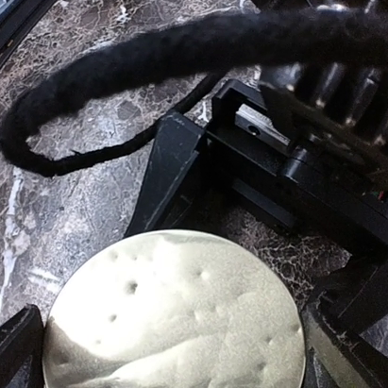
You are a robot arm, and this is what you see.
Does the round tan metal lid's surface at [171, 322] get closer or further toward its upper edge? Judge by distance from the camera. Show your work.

Normal (right, down, forward): (0.06, -0.51, -0.86)
Result: Further.

